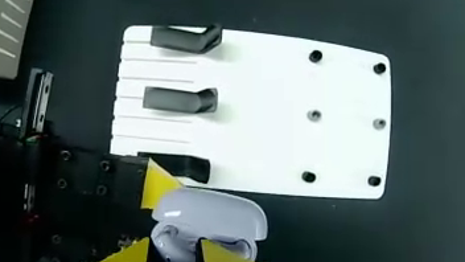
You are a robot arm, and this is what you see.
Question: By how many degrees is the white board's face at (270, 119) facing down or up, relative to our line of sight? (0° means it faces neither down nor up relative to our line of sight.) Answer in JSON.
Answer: {"direction": "up", "degrees": 4}

